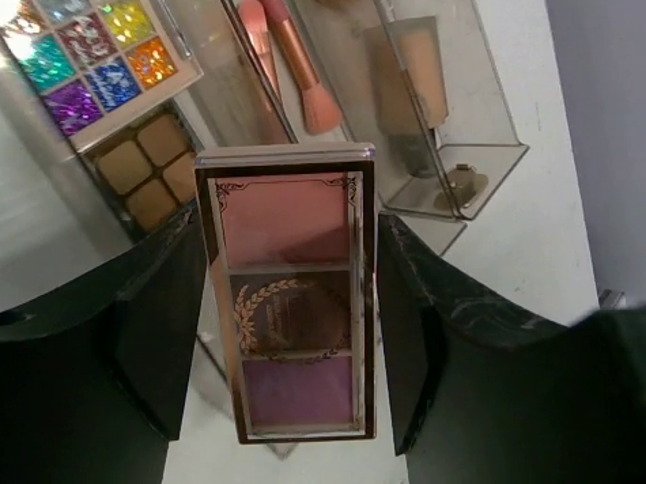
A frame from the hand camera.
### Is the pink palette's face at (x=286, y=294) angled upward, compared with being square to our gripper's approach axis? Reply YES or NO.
YES

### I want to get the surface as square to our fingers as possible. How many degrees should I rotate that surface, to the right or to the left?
turn it to the left by 1 degree

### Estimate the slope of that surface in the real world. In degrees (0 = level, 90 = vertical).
45 degrees

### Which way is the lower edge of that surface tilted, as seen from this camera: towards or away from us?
away from us

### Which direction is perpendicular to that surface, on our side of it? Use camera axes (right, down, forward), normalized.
x=0.02, y=0.55, z=-0.83

